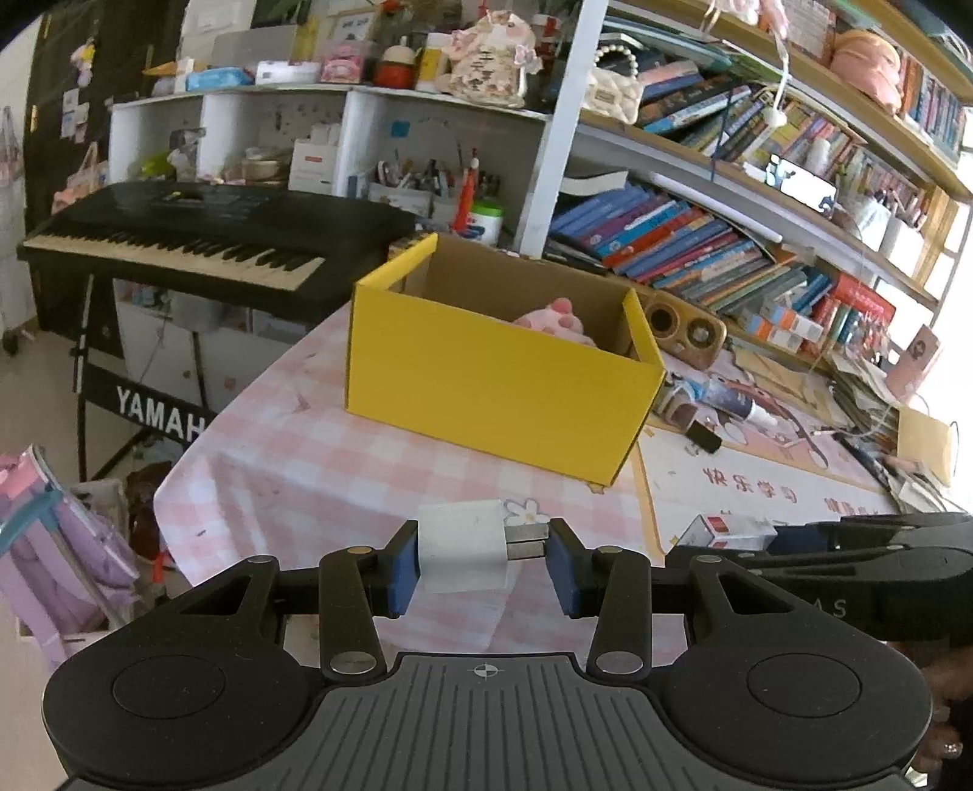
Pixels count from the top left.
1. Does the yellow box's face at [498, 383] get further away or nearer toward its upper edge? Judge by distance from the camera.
Nearer.
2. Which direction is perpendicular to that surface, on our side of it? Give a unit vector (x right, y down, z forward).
[-0.17, 0.50, -0.85]
